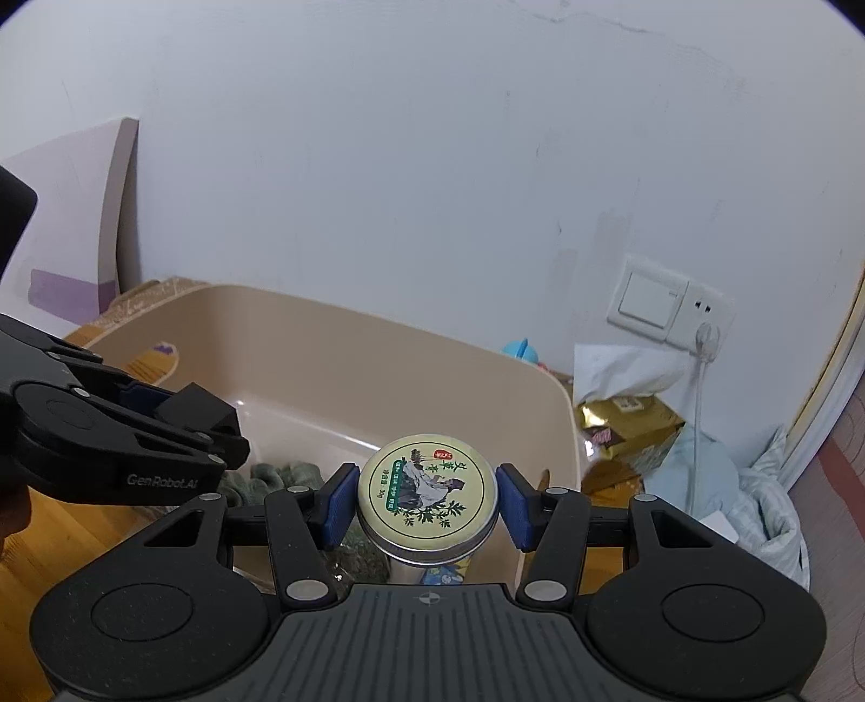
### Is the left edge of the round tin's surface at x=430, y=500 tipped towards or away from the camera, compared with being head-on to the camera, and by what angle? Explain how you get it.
Normal (right, down, forward): x=-0.01, y=-0.71, z=-0.70
Result: 1 degree away

